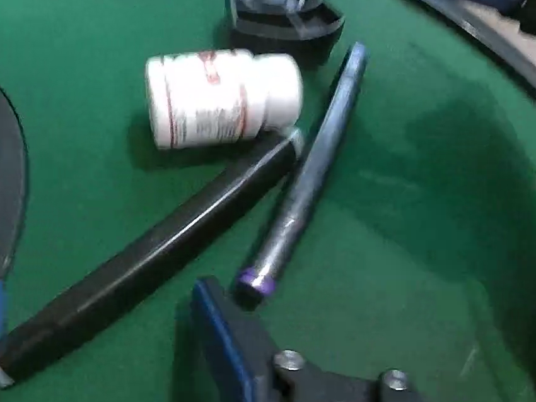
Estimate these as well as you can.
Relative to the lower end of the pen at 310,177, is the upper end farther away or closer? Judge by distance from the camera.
farther away
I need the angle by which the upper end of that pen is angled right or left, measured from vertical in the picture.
right by 24°
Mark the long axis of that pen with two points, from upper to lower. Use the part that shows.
360,43 and 244,304
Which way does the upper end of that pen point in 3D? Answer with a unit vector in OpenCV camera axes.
(0.42, -0.75, 0.52)
